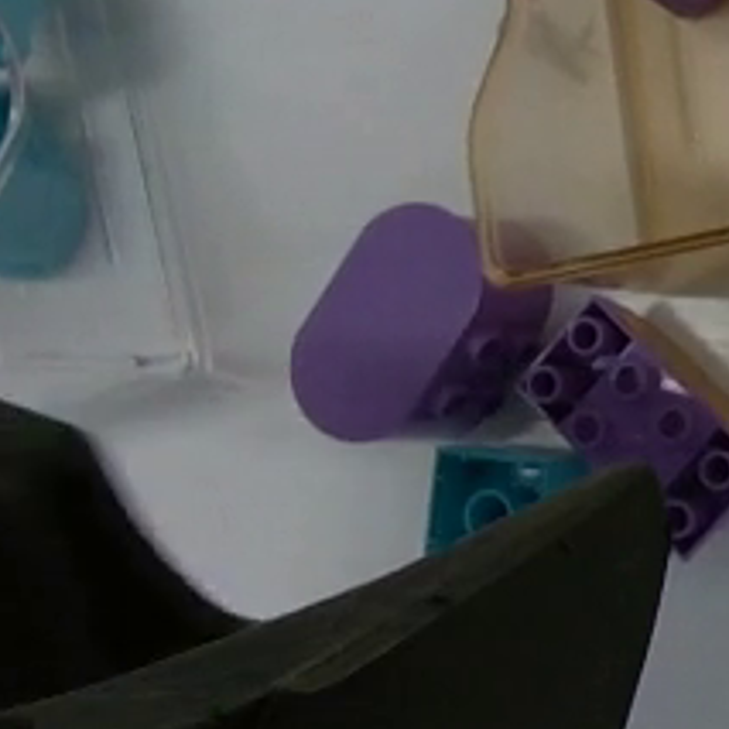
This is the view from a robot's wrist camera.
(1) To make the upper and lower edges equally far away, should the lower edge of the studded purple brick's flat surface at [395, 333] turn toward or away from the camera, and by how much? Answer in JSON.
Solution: {"turn": "away", "degrees": 4}
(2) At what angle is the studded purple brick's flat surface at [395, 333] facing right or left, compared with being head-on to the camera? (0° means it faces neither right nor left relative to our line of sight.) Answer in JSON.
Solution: {"direction": "left", "degrees": 37}
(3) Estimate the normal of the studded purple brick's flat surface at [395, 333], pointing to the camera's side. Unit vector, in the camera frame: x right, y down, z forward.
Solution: x=-0.61, y=-0.04, z=-0.79
